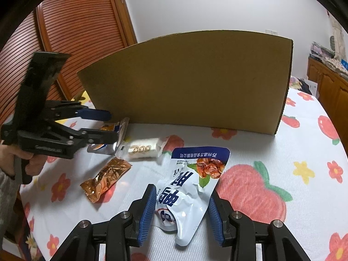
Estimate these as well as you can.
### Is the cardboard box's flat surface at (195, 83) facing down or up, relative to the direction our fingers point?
down

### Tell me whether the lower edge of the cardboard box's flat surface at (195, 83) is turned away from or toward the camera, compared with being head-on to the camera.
away from the camera

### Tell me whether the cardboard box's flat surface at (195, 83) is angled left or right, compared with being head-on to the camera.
left

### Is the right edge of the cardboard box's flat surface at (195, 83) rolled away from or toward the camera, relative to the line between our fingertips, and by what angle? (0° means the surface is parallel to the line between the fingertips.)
toward the camera by 18 degrees

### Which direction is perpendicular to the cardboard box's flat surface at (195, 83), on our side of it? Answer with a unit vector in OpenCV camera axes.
x=-0.33, y=0.68, z=-0.66

